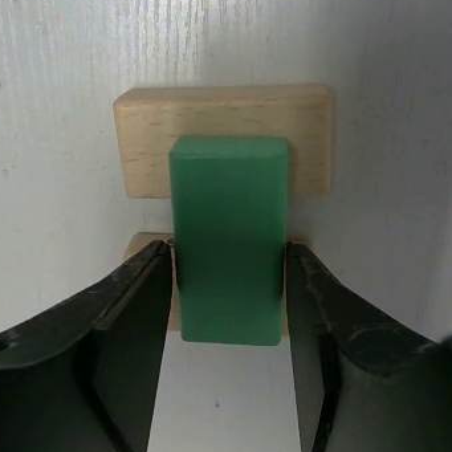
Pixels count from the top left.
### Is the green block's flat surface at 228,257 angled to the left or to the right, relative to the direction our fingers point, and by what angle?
4° to the left

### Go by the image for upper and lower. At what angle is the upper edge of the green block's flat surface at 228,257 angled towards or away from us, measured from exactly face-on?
31° towards us

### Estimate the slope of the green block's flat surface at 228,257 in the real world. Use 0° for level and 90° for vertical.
0°

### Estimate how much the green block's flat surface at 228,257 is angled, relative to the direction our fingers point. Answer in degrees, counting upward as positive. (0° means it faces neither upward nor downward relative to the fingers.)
27

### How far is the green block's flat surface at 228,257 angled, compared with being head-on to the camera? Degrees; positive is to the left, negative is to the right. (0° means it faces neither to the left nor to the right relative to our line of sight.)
6

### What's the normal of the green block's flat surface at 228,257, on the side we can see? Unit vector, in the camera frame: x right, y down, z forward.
x=-0.10, y=0.45, z=-0.89

